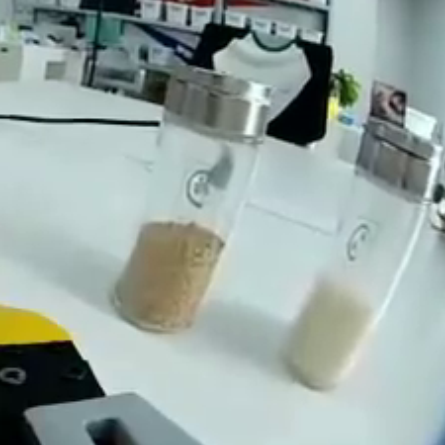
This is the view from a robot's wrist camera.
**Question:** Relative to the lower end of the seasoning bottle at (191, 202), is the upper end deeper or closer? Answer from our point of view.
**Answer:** closer

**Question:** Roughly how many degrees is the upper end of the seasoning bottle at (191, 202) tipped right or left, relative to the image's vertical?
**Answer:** 12 degrees right

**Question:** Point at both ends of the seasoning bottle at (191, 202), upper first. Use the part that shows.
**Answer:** (208, 69) and (154, 330)

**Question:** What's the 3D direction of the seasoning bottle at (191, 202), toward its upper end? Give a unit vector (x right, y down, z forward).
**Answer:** x=0.22, y=-0.93, z=-0.30

